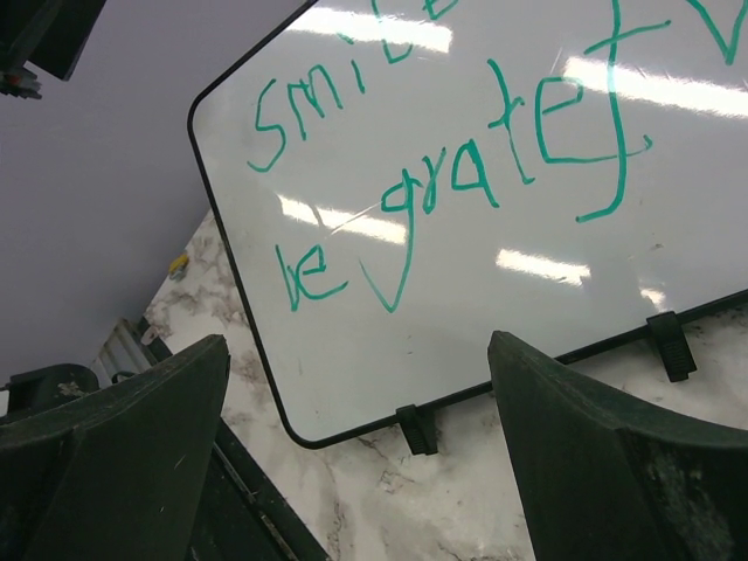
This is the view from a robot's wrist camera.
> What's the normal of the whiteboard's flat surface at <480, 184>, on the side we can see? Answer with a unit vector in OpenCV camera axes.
(-0.45, -0.02, -0.89)
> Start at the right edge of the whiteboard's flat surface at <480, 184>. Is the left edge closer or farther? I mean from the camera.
farther
